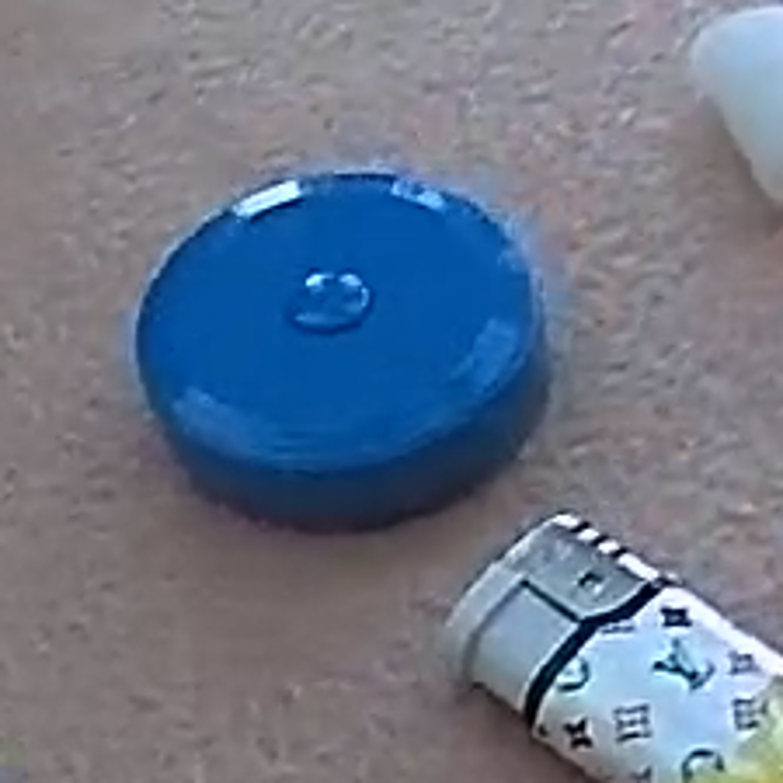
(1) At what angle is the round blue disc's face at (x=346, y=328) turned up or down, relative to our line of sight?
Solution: up by 40 degrees
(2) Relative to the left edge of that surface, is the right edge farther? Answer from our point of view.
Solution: nope
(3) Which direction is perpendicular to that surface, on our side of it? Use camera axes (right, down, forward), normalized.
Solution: x=-0.17, y=-0.61, z=-0.78
